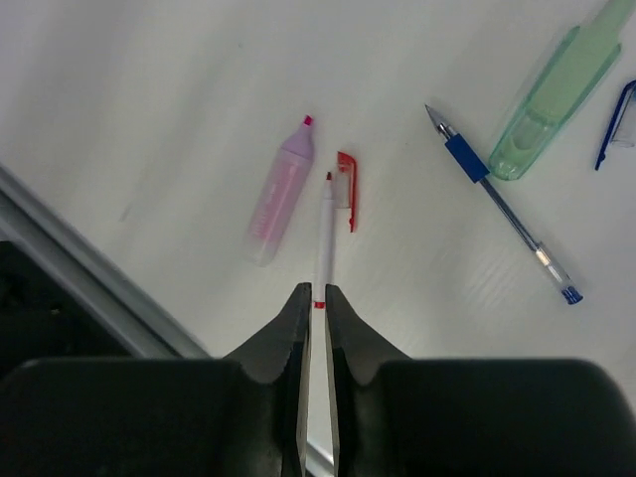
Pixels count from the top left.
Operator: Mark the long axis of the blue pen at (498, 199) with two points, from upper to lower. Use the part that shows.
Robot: (426, 106) and (577, 302)
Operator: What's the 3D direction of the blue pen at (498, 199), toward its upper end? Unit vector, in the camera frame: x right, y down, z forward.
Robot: (-0.58, -0.81, 0.11)
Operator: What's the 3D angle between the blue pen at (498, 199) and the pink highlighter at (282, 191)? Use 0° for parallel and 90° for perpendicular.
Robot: 60°
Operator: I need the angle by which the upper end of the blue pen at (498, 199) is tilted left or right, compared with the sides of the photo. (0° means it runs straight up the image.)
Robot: Left by 38°
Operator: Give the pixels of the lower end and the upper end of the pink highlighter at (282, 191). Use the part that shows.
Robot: (253, 263) and (312, 117)
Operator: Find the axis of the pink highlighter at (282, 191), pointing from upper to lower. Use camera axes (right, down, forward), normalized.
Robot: (-0.38, 0.91, 0.15)
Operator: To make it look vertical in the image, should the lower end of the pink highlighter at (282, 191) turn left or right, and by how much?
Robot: Turn it right by 22°
